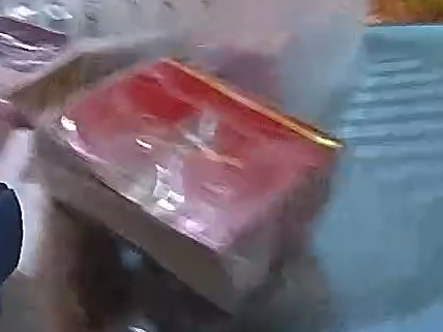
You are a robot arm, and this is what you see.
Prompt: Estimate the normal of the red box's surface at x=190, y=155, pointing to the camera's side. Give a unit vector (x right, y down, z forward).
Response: (0.08, -0.73, -0.68)

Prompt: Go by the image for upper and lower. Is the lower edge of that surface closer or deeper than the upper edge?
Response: Closer.

